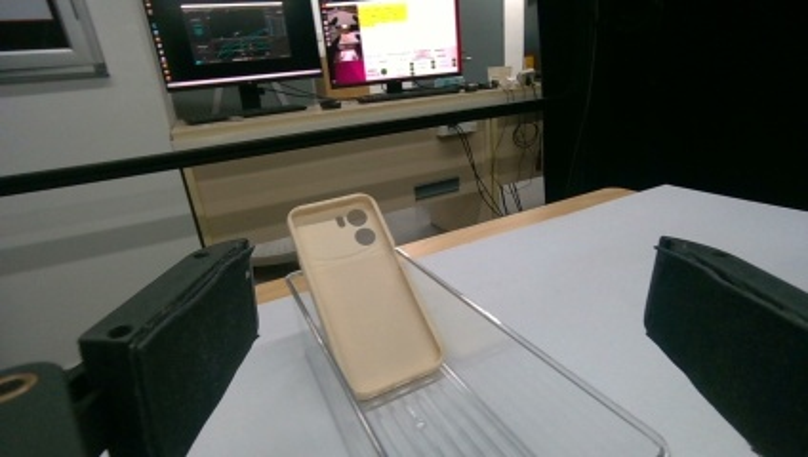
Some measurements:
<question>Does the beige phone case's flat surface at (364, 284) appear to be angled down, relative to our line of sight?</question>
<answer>no</answer>
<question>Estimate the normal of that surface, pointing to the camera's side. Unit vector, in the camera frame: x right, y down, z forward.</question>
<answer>[0.18, -0.54, -0.82]</answer>
